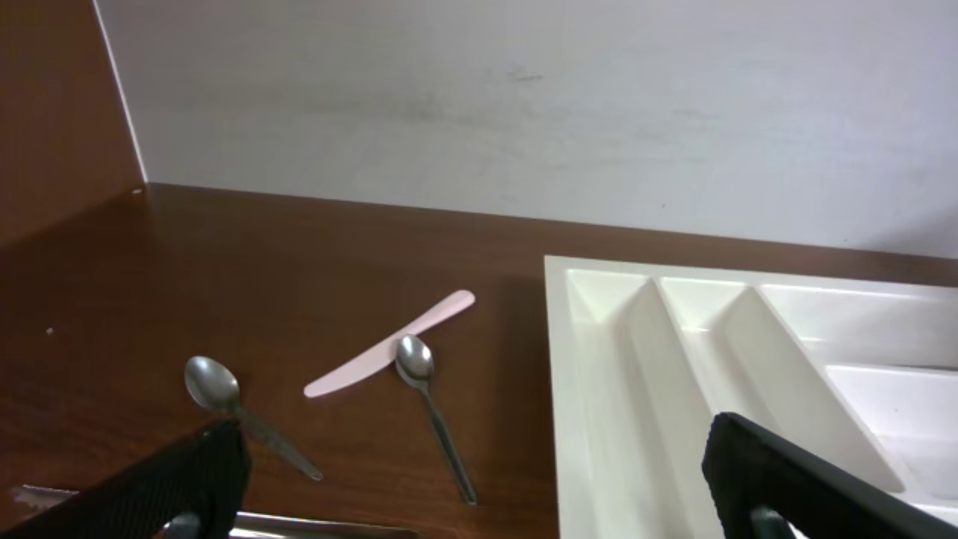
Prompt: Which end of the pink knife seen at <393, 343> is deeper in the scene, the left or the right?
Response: right

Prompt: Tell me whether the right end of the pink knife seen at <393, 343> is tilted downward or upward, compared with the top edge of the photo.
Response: up

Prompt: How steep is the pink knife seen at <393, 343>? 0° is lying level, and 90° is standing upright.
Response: 1 deg

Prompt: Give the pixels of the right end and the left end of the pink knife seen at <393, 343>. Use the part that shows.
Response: <470, 291> and <308, 401>

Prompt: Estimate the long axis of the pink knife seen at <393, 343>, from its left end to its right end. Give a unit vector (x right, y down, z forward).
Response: (0.60, -0.39, 0.70)

